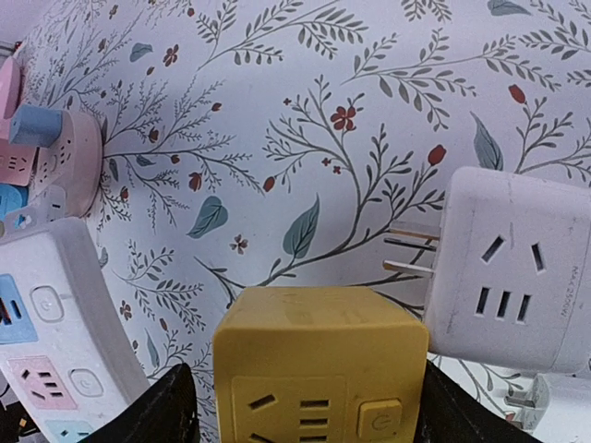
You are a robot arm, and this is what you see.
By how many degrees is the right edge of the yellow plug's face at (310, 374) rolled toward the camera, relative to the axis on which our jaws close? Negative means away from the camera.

-3

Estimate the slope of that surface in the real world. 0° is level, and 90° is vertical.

27 deg.

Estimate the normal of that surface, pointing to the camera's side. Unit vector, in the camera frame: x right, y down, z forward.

(0.03, -0.06, -1.00)

